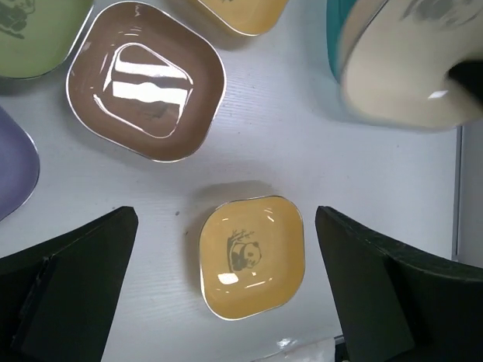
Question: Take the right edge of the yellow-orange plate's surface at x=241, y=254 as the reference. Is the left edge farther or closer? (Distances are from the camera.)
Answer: closer

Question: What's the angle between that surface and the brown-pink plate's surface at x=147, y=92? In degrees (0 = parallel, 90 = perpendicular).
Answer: 0 degrees

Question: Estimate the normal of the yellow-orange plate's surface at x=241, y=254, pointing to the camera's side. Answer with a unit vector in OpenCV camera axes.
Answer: x=0.44, y=0.04, z=-0.90

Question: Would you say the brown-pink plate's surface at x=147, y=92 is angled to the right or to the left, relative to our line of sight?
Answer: to the right

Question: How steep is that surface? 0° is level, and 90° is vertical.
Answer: 0 degrees

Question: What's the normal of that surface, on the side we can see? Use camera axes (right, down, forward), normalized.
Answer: x=0.45, y=0.04, z=-0.89

